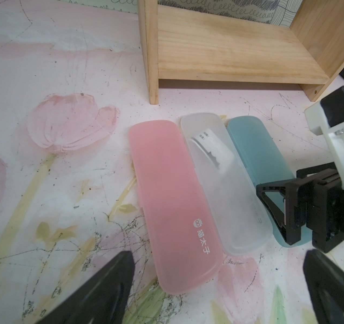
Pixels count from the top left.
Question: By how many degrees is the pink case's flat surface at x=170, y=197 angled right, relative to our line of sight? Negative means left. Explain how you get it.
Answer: Normal (right, down, forward): [0.06, -0.51, -0.86]
Result: 3

